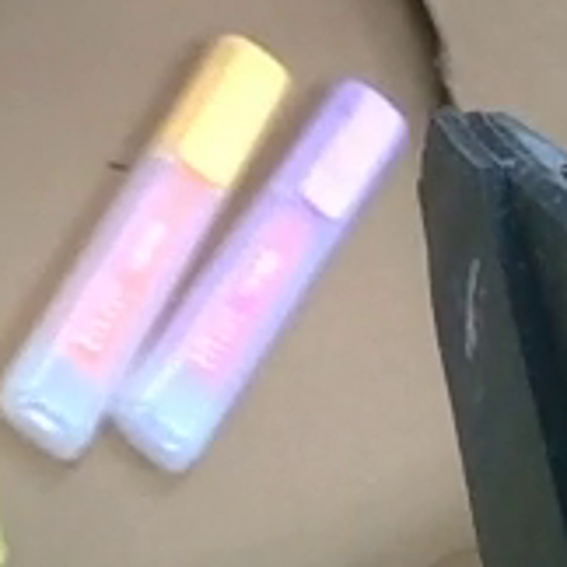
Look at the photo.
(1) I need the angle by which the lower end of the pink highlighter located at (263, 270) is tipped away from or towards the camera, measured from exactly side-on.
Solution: 31° towards
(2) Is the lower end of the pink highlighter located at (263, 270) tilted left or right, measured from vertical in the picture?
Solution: left
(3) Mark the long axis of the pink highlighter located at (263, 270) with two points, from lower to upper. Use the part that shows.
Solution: (144, 455) and (376, 92)
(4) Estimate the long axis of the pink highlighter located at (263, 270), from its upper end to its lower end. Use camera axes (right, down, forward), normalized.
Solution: [-0.47, 0.72, -0.51]
